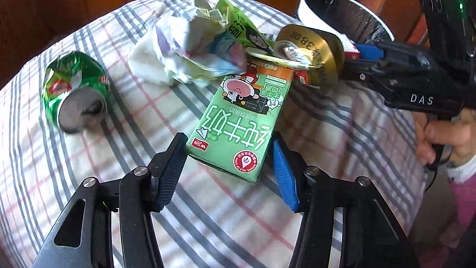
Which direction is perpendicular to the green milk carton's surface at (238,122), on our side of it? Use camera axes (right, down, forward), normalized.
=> (-0.02, -0.32, -0.95)
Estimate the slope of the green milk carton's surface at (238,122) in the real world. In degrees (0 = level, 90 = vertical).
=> 8°
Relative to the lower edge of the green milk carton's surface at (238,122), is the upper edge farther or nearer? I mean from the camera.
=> Farther
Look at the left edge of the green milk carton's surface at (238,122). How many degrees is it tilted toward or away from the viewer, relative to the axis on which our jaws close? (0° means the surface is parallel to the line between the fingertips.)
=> Away by 5°
